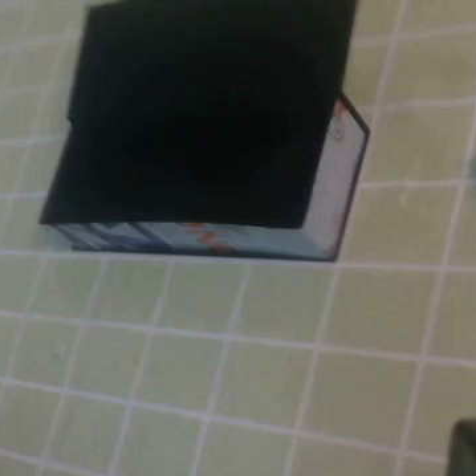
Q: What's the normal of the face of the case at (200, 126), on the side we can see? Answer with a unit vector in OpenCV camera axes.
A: (-0.46, -0.34, -0.82)
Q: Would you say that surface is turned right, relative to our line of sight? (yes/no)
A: no
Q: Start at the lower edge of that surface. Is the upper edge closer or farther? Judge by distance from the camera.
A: farther
